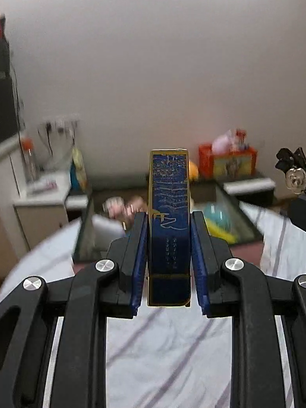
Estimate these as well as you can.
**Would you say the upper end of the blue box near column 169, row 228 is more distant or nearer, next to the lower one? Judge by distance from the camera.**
More distant

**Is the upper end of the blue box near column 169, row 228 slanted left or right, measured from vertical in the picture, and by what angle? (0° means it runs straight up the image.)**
1° right

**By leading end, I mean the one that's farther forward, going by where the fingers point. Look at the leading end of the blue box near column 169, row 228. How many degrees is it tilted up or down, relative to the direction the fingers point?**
49° up

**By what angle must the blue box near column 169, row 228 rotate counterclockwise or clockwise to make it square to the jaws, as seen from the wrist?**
Turn it 1° counterclockwise

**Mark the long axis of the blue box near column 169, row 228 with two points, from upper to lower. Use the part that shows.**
column 170, row 148 and column 168, row 306

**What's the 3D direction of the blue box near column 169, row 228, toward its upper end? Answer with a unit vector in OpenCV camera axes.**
(0.03, -0.97, 0.24)

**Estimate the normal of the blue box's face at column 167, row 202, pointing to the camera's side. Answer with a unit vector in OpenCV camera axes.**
(-0.02, -0.28, -0.96)

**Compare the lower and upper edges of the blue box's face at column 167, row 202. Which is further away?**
Upper

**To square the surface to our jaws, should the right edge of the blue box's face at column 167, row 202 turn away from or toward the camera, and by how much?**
Turn it 1° toward the camera

